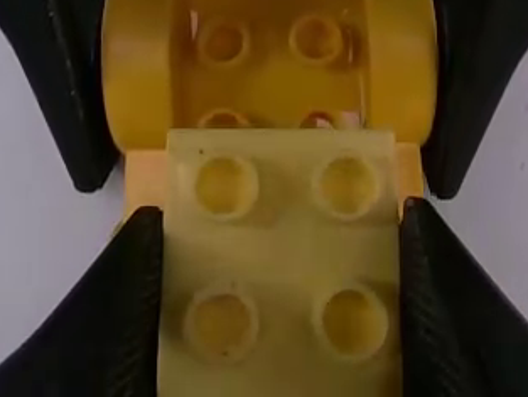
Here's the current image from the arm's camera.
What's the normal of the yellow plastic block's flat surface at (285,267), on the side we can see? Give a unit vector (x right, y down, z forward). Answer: [0.04, -0.09, -1.00]
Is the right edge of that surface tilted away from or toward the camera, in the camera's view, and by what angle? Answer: away from the camera by 4°
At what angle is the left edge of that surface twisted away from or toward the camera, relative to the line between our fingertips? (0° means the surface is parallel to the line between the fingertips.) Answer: toward the camera by 4°
